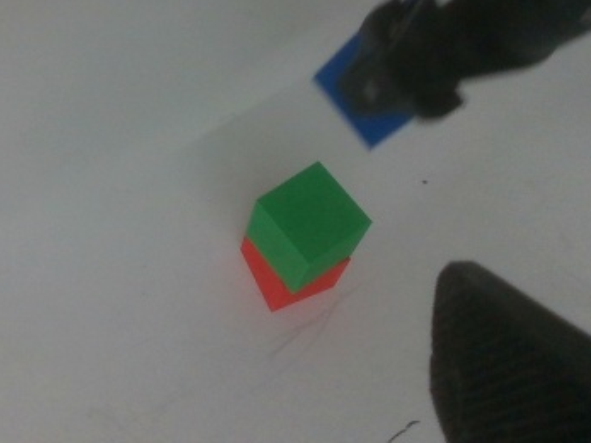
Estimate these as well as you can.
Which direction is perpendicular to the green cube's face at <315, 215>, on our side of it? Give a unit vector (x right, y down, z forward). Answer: x=0.07, y=-0.34, z=-0.94
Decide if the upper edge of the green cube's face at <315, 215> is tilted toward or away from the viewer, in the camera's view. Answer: Away
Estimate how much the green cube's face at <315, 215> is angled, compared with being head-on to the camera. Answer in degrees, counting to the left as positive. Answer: -6
